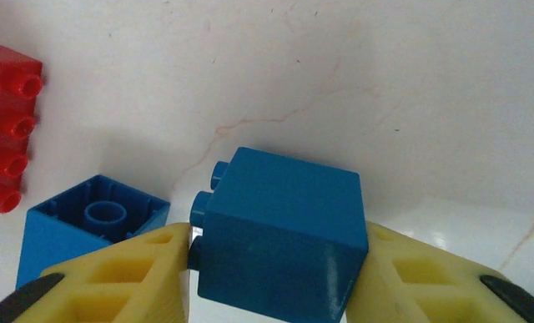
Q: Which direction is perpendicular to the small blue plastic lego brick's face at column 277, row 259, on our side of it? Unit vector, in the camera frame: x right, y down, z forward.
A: x=-0.13, y=0.42, z=-0.90
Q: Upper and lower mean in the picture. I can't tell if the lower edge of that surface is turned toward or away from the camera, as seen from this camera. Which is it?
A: away
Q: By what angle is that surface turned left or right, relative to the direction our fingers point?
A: left by 7 degrees
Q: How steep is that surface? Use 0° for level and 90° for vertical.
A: 8 degrees
